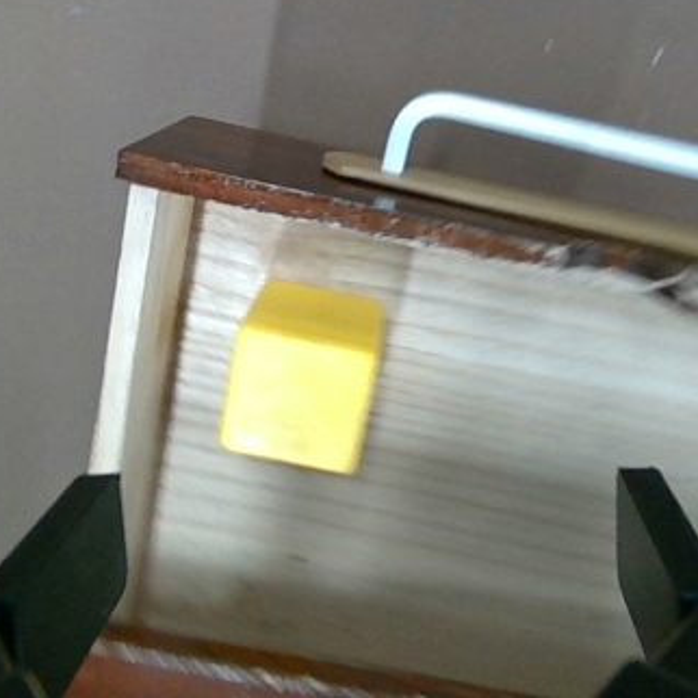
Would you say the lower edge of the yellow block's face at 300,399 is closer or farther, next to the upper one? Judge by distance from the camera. farther
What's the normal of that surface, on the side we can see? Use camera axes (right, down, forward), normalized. x=-0.09, y=0.44, z=-0.89
